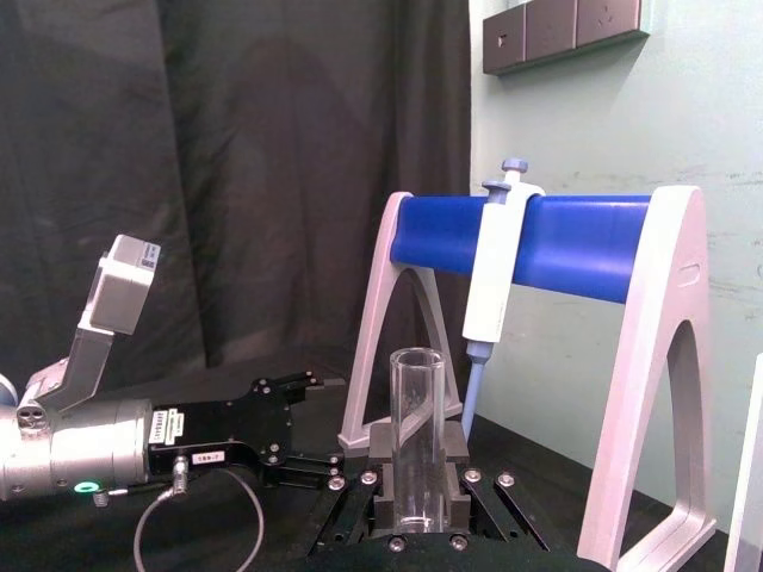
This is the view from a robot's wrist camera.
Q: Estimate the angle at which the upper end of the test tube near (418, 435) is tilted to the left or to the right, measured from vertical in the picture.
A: Left by 1°
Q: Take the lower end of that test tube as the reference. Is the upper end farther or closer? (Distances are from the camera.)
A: Closer
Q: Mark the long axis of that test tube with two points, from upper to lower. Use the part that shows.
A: (417, 348) and (419, 532)
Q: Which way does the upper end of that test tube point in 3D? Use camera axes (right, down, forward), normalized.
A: [-0.02, -0.99, -0.10]
